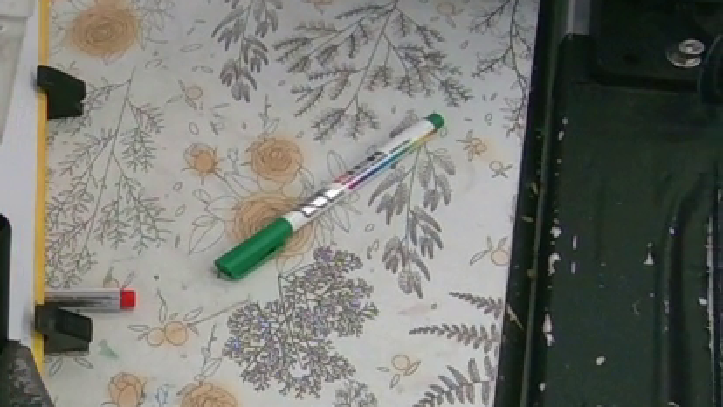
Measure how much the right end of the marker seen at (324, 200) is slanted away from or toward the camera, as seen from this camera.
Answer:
27 degrees away
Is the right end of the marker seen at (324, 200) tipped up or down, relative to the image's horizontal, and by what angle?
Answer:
36 degrees up
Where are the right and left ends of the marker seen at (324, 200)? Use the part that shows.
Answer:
(440, 115) and (221, 275)
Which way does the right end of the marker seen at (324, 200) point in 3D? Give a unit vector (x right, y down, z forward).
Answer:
(0.69, -0.55, 0.47)
